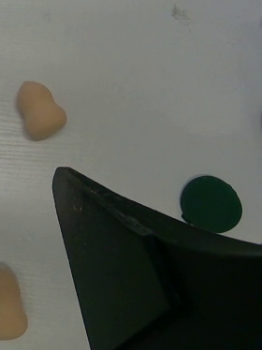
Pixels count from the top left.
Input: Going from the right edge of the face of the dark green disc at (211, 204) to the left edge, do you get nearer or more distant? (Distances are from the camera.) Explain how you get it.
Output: Normal (right, down, forward): (0.34, -0.07, -0.94)
Result: nearer
